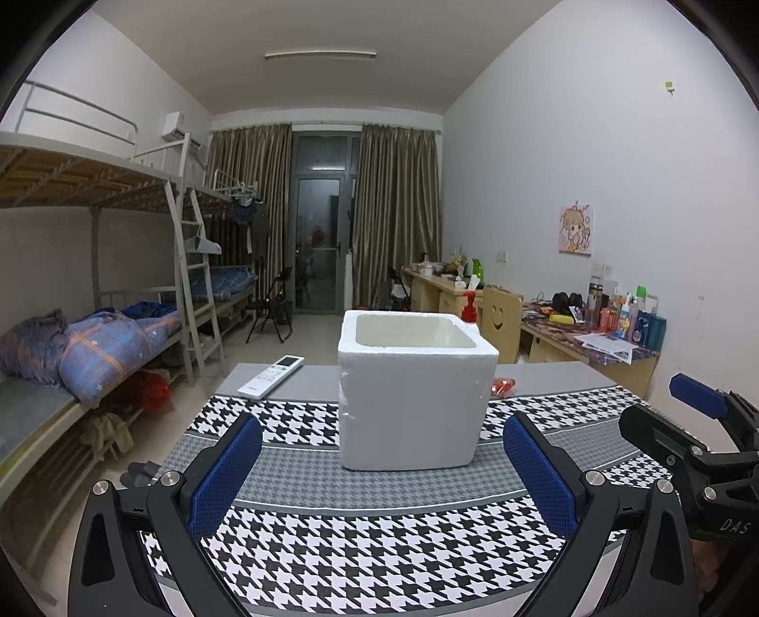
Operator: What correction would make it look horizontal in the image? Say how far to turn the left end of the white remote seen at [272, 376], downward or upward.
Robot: Turn it 37 deg upward.
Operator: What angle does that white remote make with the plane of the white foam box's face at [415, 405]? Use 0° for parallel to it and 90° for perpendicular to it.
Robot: 73 deg.
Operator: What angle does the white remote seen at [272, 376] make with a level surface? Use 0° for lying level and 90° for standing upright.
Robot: 0 deg.
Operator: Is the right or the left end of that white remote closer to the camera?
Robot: The left end.
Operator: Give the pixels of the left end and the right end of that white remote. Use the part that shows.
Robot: [242, 398] and [302, 354]
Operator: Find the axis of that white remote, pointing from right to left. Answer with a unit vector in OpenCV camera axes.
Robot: x=-0.23, y=0.20, z=-0.95
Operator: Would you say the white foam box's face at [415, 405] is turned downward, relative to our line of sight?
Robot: Yes.
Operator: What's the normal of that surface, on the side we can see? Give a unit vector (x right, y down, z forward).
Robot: x=0.07, y=0.22, z=-0.97
